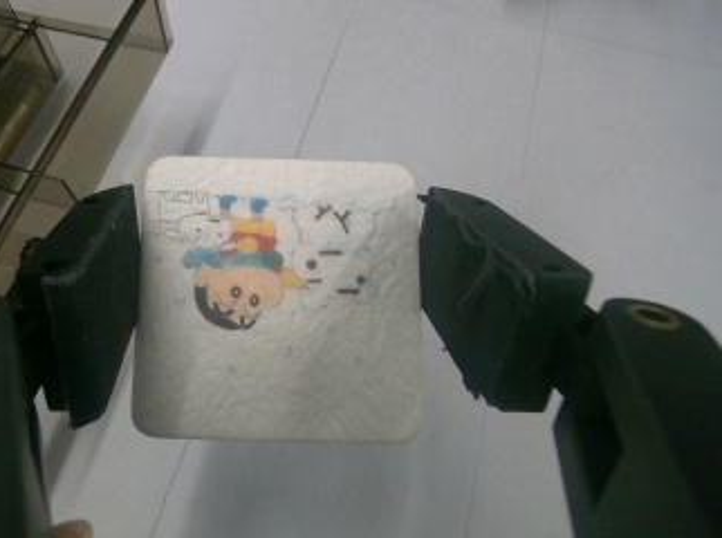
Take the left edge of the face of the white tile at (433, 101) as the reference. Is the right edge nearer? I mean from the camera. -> no
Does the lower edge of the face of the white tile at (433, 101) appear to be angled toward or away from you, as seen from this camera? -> toward
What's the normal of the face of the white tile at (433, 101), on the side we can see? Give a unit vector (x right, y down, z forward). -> (0.19, -0.40, -0.90)
